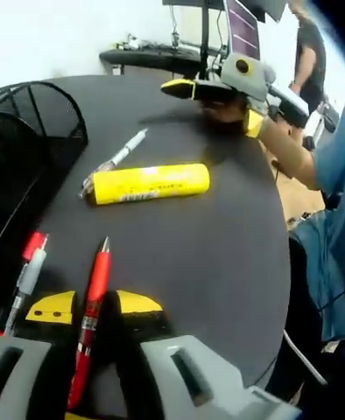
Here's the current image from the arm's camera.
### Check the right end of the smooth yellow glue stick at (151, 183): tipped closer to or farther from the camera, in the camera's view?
farther

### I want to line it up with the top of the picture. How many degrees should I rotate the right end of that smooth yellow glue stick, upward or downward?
turn it down by 6 degrees

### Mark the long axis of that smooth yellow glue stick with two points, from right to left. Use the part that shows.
(209, 178) and (92, 189)

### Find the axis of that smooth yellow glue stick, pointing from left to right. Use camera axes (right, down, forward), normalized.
[0.94, -0.12, 0.33]

